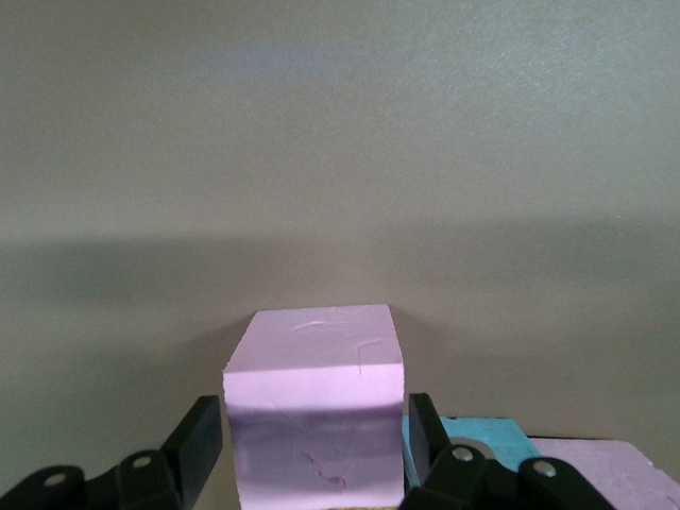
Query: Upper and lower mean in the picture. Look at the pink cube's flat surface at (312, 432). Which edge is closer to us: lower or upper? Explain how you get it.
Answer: Normal (right, down, forward): [0.00, 0.25, -0.97]
Result: Upper.
